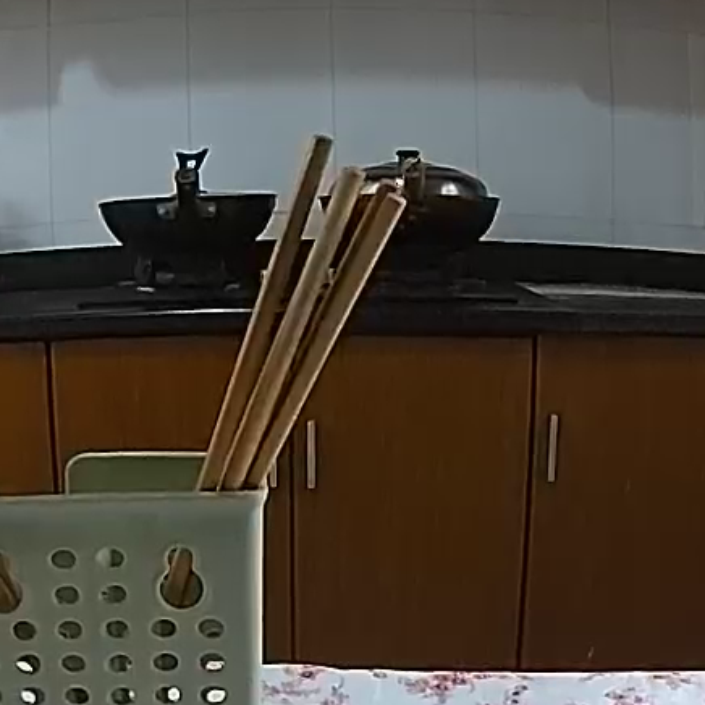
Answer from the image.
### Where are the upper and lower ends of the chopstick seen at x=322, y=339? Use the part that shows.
x=393, y=190 and x=251, y=489

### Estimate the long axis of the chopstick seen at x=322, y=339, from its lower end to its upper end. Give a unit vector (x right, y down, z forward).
[0.41, -0.83, -0.39]

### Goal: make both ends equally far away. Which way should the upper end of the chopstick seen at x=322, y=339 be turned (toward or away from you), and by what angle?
turn it 24 degrees away from me

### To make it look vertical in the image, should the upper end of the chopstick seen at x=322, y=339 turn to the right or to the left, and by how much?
turn it 25 degrees to the left

